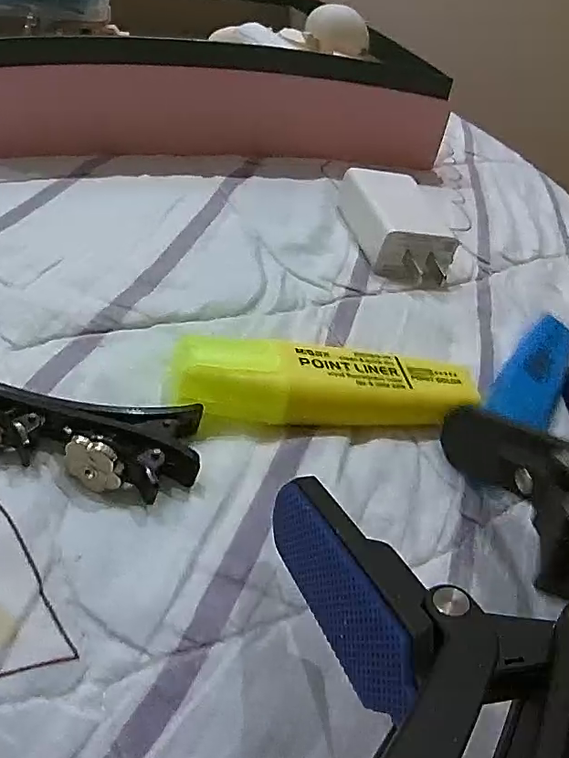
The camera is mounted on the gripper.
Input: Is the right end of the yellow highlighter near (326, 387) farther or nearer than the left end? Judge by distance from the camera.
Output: farther
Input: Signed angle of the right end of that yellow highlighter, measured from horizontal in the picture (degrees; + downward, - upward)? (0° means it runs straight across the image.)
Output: 6
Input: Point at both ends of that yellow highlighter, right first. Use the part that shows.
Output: (479, 401) and (171, 370)
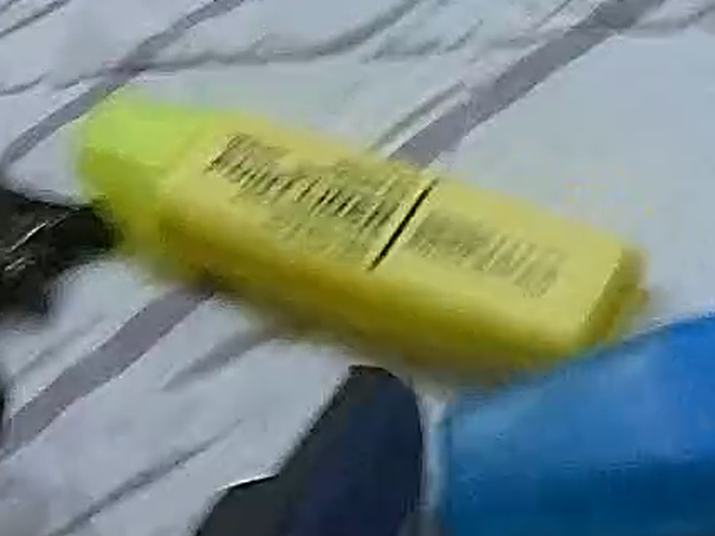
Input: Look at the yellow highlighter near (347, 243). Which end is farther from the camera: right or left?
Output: the left end
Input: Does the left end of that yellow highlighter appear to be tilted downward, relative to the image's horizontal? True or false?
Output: false
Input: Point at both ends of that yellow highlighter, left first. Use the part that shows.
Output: (73, 148) and (629, 325)
